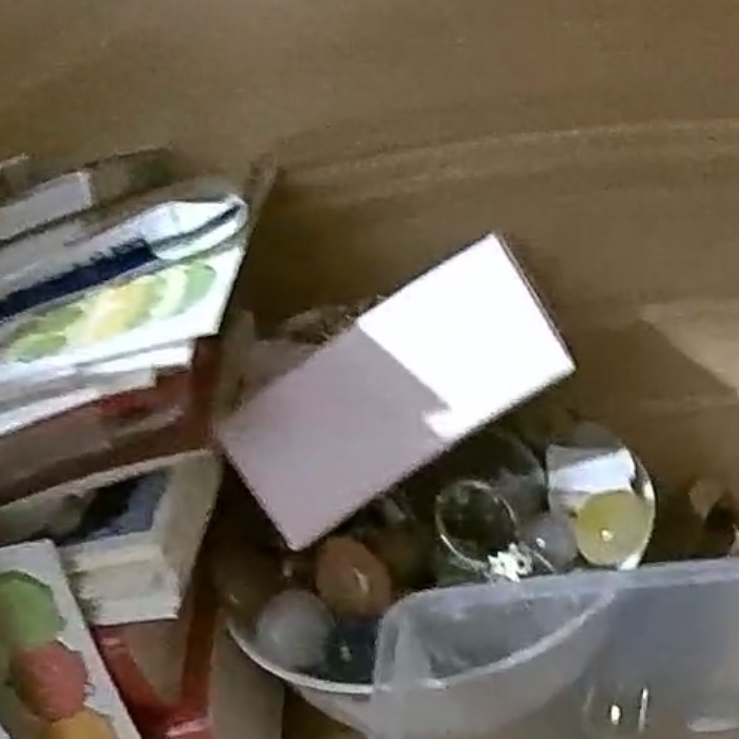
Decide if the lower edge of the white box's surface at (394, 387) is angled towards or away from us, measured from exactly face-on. away
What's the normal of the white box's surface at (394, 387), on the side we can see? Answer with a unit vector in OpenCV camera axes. (-0.15, 0.18, -0.97)
